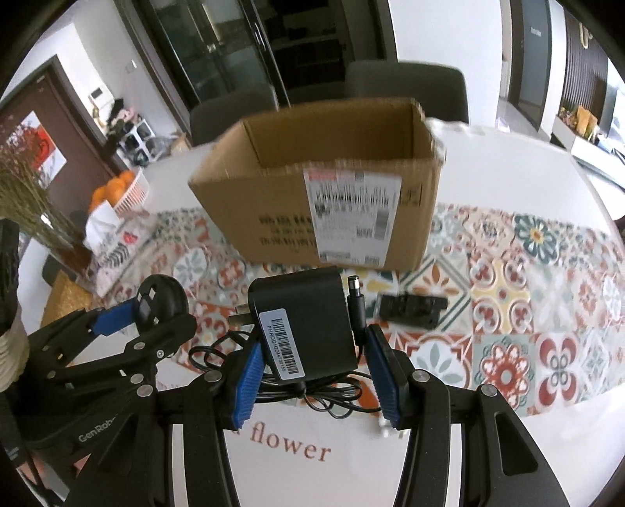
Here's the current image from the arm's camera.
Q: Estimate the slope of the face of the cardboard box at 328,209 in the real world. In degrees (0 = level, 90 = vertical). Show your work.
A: Normal (right, down, forward): x=-0.21, y=0.83, z=-0.52
Up: x=-0.24, y=-0.55, z=-0.80
Result: 89°
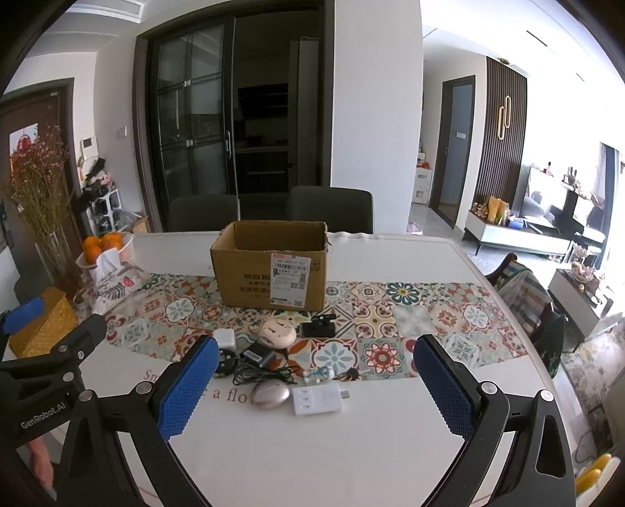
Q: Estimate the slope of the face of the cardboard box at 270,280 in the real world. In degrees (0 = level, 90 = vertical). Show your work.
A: Normal (right, down, forward): x=-0.04, y=0.50, z=-0.87
Up: x=0.01, y=-0.86, z=-0.50
Result: 90°
